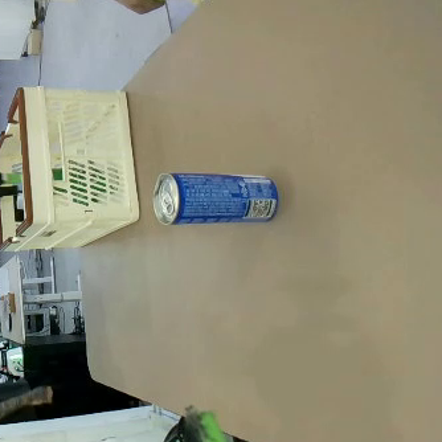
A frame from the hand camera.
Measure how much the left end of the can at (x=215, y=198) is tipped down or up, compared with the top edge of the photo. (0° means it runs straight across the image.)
Up by 2 degrees
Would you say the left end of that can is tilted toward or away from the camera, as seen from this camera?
Toward the camera
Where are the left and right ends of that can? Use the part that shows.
(x=153, y=197) and (x=277, y=201)
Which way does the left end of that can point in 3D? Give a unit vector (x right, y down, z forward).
[-0.89, 0.00, -0.46]
